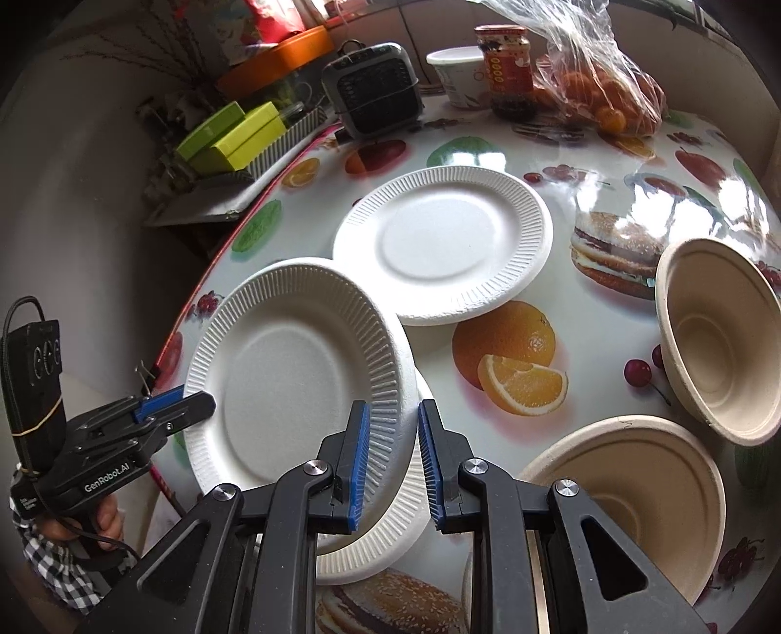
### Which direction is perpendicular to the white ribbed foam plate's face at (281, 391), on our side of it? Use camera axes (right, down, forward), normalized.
x=-0.32, y=-0.34, z=-0.88

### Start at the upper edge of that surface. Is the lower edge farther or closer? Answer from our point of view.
Closer

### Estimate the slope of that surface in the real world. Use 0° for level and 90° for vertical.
10°

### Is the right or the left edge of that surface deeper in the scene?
The left edge

